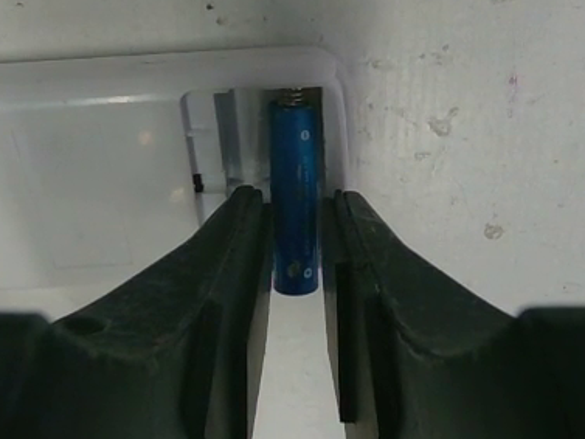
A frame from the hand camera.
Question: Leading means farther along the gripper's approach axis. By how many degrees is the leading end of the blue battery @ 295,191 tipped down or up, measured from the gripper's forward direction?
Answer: Up by 56°

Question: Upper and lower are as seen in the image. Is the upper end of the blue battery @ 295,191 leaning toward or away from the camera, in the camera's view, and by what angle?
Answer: Toward by 23°

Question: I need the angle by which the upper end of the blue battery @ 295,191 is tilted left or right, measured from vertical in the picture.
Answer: Left by 1°

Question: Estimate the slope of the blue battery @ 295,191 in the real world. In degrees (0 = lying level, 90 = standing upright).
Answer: 15°

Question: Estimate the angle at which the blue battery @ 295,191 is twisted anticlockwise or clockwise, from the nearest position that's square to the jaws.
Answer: Anticlockwise by 1°

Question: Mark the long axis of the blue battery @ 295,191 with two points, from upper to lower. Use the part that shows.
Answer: 293,90 and 297,295

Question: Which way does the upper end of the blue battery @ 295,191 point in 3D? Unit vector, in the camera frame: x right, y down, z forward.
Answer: [-0.02, -0.91, -0.42]

